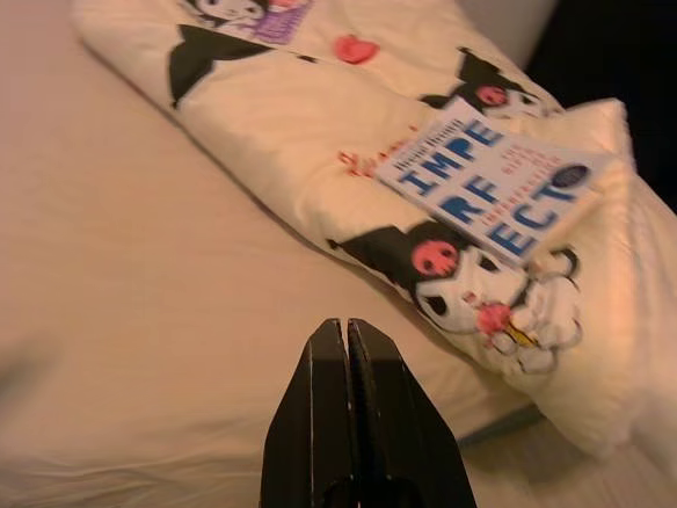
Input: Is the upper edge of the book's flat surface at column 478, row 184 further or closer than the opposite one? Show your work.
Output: Normal (right, down, forward): (-0.18, -0.63, -0.76)
Result: Further.
